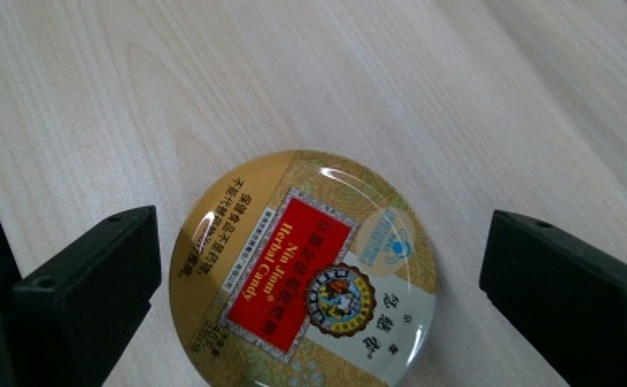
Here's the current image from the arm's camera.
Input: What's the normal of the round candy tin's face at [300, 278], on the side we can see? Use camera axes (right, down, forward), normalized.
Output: x=0.05, y=-0.19, z=-0.98
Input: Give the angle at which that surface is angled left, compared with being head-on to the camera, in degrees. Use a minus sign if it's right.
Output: -1
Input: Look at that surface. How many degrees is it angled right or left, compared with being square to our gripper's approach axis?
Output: 2 degrees left
